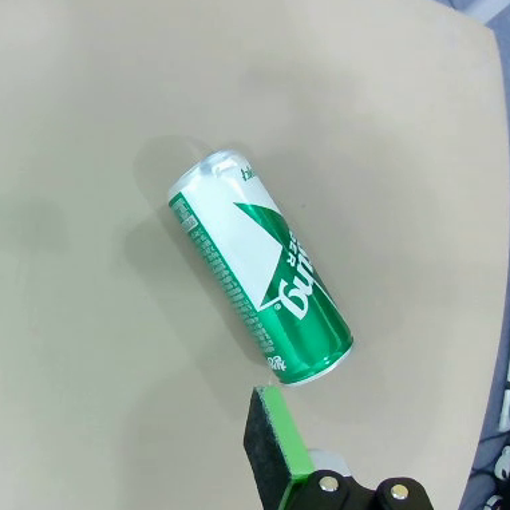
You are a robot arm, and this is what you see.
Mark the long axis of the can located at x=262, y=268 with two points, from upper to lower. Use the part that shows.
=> x=196, y=164 and x=324, y=374
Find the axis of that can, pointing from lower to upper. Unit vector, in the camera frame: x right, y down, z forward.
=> x=-0.53, y=-0.85, z=-0.02
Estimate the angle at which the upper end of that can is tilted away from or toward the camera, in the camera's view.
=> Toward by 3°.
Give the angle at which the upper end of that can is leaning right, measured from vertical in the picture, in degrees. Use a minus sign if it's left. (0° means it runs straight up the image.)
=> -31
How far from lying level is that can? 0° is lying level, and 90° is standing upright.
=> 2°.
